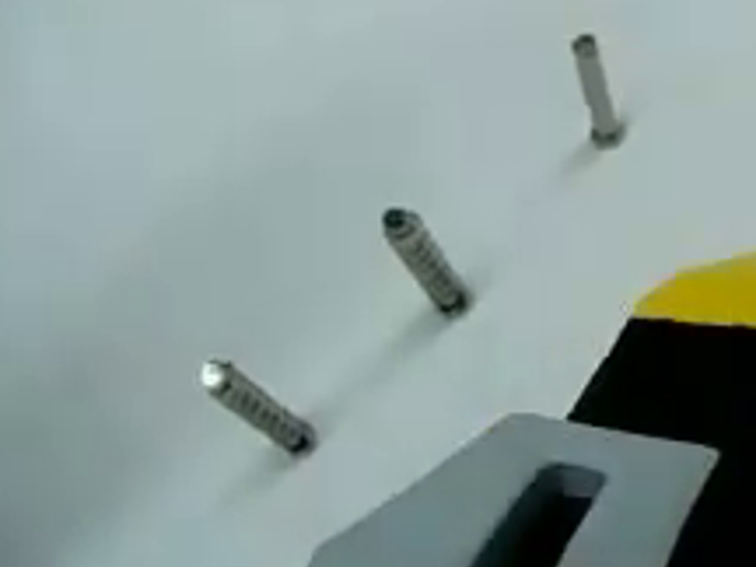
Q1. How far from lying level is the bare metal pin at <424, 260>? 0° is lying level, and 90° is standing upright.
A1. 89 degrees

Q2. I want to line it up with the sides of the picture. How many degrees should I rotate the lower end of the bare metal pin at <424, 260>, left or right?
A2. turn it 35 degrees left

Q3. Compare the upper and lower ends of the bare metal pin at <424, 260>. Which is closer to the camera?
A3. the upper end

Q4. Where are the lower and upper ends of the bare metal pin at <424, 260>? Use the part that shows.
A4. <461, 310> and <389, 209>

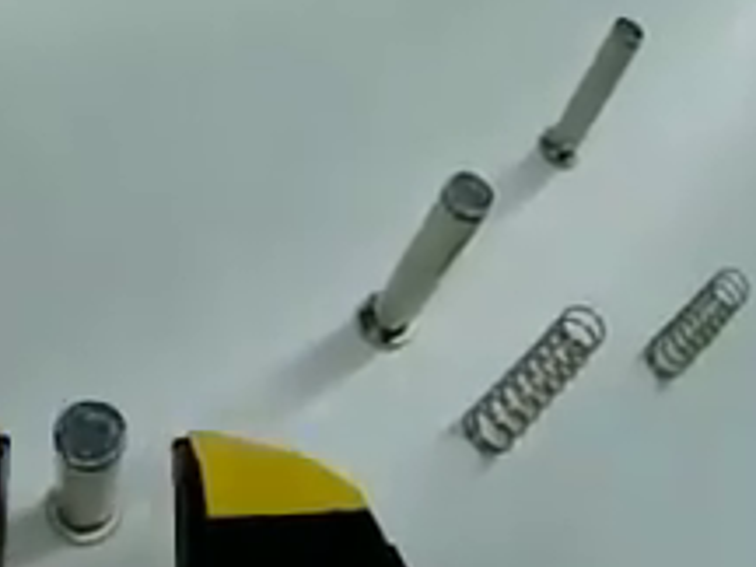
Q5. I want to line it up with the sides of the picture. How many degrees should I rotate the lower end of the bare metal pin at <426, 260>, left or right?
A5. turn it 33 degrees right

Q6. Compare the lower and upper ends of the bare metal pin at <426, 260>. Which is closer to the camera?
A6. the upper end

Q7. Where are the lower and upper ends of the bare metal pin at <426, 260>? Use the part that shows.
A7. <370, 342> and <479, 176>

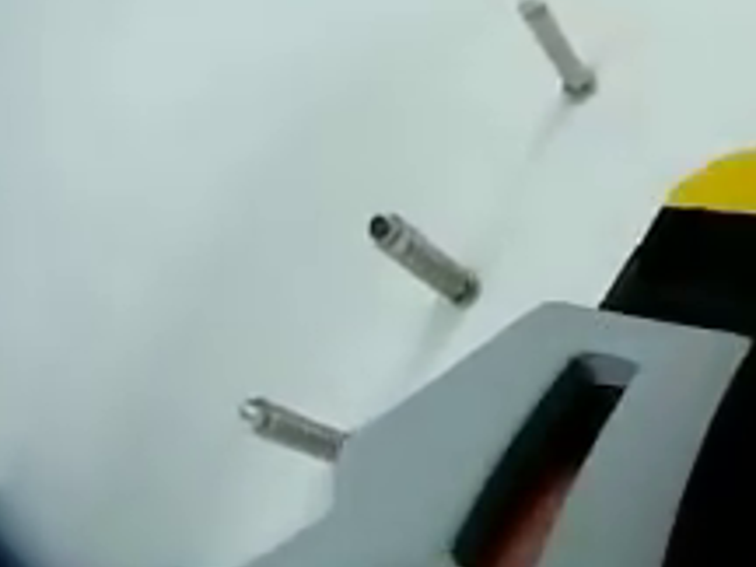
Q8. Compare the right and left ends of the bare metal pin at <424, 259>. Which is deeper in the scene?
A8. the right end

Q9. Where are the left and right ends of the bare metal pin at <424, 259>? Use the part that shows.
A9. <372, 220> and <476, 297>

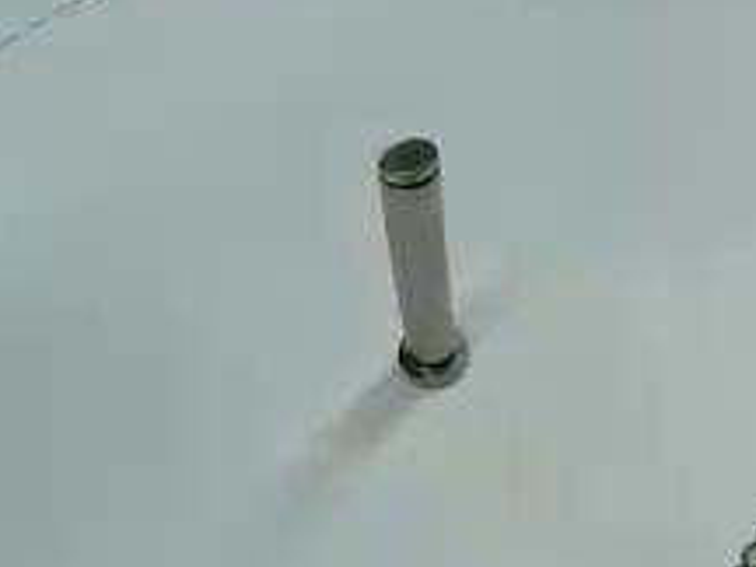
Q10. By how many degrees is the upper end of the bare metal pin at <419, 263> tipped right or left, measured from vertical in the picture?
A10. 7 degrees left

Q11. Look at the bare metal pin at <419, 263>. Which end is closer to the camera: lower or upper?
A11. the upper end

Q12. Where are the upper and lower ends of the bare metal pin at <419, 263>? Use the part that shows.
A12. <408, 138> and <437, 387>

